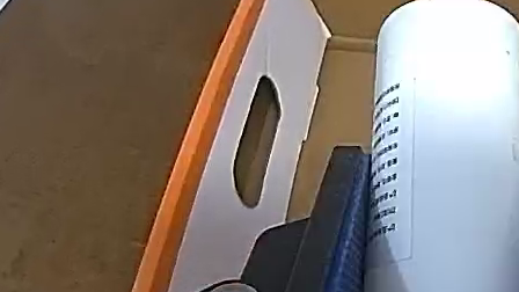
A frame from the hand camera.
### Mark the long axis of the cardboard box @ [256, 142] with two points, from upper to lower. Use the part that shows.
[272, 79] and [242, 205]

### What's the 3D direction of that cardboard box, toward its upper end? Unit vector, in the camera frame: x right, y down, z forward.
[0.19, -0.79, 0.59]

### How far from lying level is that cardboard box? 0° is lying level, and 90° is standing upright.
5°

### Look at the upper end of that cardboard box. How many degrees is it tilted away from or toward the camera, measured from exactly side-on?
Away from the camera by 37°

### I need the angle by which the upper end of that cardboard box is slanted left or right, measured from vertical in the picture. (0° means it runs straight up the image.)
Right by 14°

